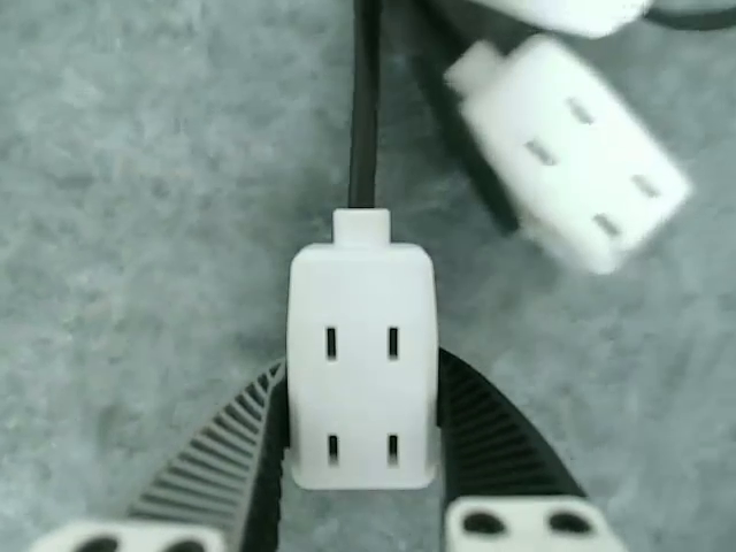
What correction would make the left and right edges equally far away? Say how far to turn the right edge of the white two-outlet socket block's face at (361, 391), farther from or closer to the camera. Turn it 1 degree farther from the camera
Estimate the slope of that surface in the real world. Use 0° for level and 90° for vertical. 9 degrees
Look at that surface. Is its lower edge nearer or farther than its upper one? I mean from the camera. Farther
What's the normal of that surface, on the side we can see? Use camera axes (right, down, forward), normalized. (0.00, 0.07, -1.00)
